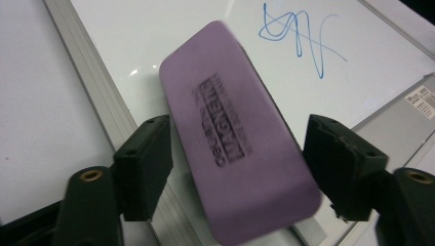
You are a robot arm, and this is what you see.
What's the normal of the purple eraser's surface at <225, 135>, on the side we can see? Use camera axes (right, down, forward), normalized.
(-0.46, -0.26, -0.85)
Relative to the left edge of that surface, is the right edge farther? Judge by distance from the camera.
no
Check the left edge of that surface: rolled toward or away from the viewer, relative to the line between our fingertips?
away from the viewer
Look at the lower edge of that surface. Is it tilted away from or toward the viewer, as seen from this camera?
toward the viewer
